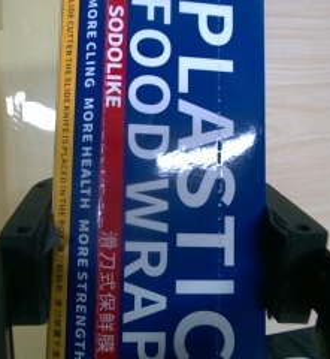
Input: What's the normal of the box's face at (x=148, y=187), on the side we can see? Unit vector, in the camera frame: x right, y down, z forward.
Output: (0.21, -0.08, -0.98)
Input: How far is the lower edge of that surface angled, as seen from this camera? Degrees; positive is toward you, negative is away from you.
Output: 3
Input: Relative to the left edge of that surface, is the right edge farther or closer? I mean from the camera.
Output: farther
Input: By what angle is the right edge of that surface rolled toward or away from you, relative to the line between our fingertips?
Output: 3° away from me
